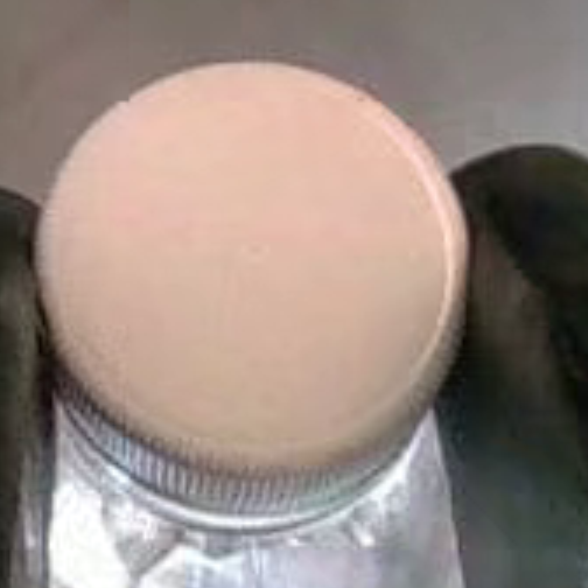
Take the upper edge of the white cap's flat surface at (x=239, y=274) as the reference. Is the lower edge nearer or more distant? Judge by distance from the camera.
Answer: nearer
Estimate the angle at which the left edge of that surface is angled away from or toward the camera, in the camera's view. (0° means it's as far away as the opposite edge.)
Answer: toward the camera by 1°
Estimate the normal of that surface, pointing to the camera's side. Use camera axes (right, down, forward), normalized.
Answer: [0.05, -0.29, -0.95]
